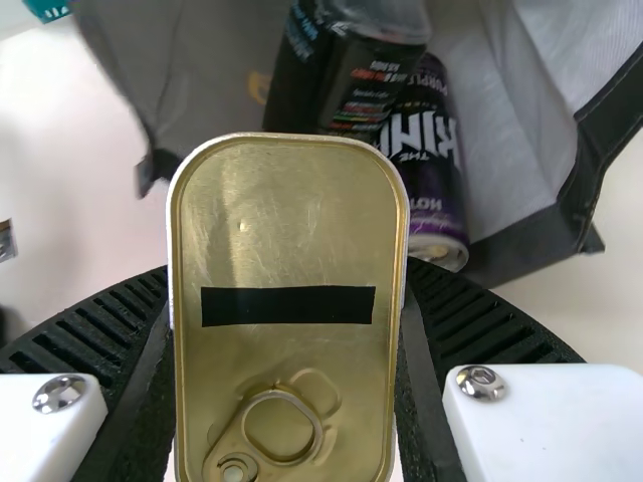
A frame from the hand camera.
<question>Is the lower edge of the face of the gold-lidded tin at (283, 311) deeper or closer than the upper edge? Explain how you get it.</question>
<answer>Normal (right, down, forward): [0.11, 0.08, -0.99]
Result: Deeper</answer>
